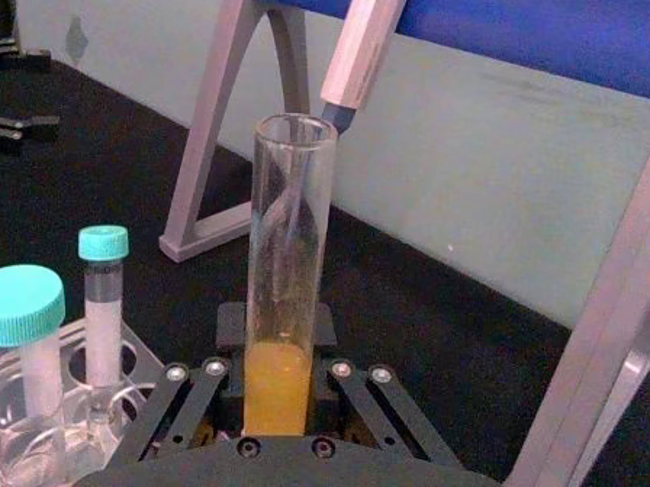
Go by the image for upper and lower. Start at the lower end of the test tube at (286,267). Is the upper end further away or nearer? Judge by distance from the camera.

nearer

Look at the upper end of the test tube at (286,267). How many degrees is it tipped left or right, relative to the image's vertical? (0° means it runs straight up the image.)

right by 4°

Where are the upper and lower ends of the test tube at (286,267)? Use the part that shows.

(297,114) and (273,437)

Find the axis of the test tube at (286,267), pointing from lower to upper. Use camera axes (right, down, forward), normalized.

x=0.10, y=-0.82, z=-0.56

